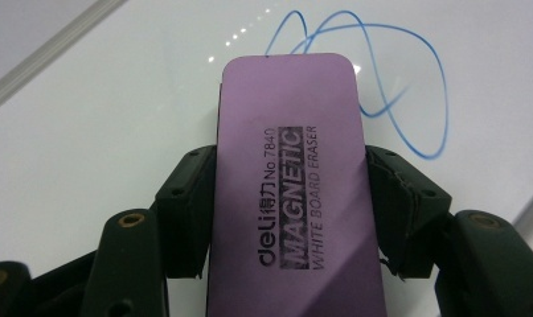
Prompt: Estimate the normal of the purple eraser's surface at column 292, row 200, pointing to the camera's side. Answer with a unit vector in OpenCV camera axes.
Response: x=-0.02, y=-0.34, z=-0.94

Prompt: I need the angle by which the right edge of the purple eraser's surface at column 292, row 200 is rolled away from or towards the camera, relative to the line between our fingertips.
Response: towards by 2°

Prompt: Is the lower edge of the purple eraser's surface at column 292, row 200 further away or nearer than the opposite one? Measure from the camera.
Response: nearer

